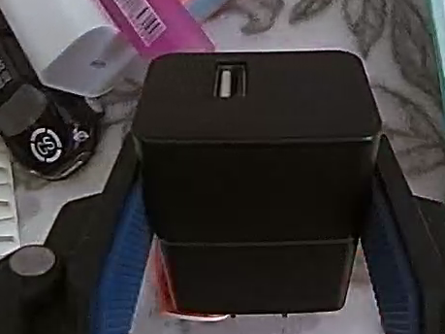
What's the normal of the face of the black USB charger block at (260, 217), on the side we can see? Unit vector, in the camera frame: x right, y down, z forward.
[-0.07, 0.57, -0.82]
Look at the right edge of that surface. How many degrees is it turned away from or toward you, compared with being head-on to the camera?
Toward by 1°
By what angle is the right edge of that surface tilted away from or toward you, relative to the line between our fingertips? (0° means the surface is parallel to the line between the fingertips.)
Toward by 2°
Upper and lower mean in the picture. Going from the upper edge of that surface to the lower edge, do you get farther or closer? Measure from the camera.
Farther
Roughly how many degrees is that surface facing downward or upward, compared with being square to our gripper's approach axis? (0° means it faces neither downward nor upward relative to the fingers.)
Down by 3°
